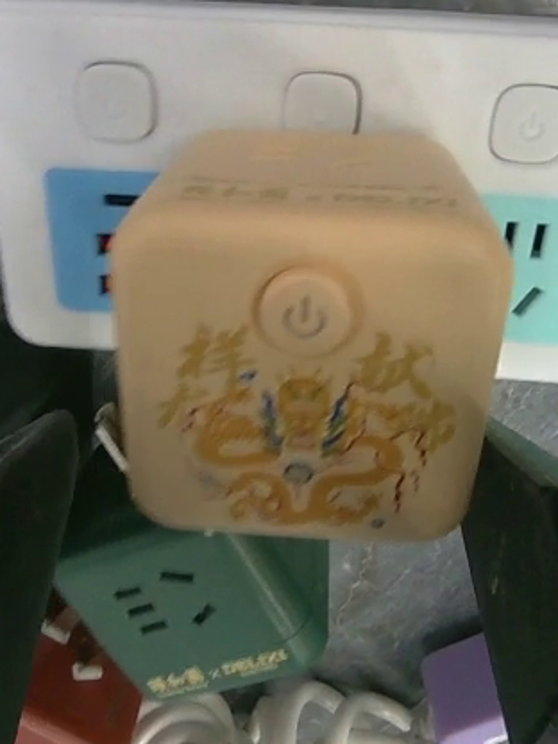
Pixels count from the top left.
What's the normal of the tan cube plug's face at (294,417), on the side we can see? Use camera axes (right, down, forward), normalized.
x=-0.08, y=0.50, z=-0.86

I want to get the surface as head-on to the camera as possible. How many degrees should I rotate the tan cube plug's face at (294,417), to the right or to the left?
turn it right by 4°

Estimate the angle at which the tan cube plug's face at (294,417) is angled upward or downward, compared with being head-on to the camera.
down by 34°

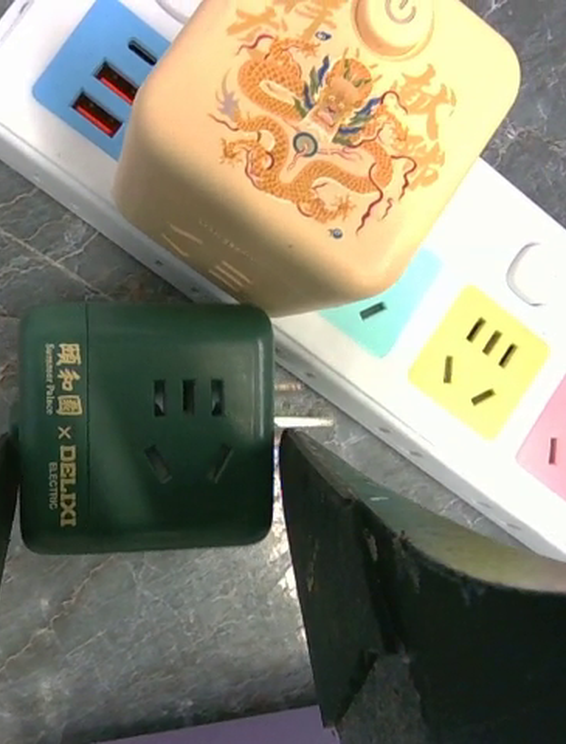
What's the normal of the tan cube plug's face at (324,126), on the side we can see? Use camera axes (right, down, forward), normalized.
x=0.32, y=0.02, z=-0.95

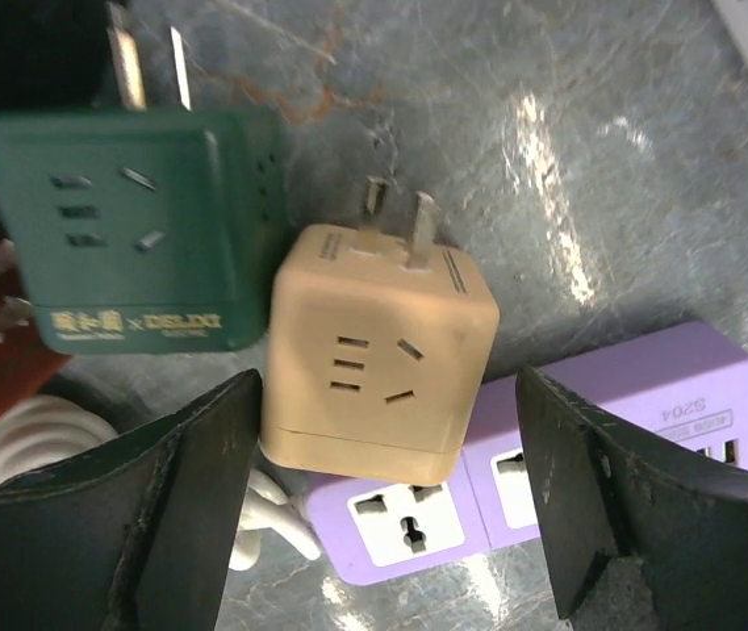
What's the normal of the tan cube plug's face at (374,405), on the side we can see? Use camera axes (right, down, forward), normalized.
x=-0.03, y=0.36, z=-0.93

